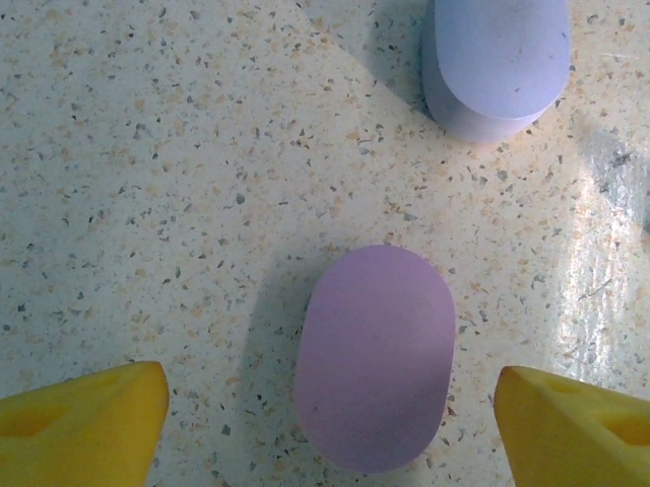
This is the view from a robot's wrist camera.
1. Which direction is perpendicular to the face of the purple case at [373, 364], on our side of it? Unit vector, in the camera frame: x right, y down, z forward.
x=-0.01, y=-0.15, z=-0.99
